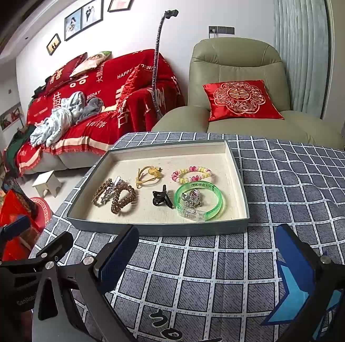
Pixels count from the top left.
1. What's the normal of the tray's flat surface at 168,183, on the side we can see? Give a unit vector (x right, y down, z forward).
x=-0.15, y=-0.79, z=-0.60
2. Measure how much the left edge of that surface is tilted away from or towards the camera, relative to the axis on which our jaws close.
2° away from the camera.
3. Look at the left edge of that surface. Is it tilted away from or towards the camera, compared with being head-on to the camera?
Away from the camera.
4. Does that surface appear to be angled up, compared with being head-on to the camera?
Yes.
